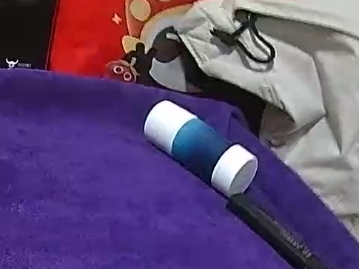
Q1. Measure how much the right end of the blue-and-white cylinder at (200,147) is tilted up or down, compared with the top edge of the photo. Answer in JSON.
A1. {"direction": "down", "degrees": 35}

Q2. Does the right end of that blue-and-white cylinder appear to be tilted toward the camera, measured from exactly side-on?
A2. yep

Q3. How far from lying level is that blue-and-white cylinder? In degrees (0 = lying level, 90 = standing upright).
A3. 1°

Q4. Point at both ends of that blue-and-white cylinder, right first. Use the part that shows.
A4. (249,185) and (148,113)

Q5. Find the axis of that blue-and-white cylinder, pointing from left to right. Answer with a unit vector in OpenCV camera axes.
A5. (0.75, 0.49, -0.44)

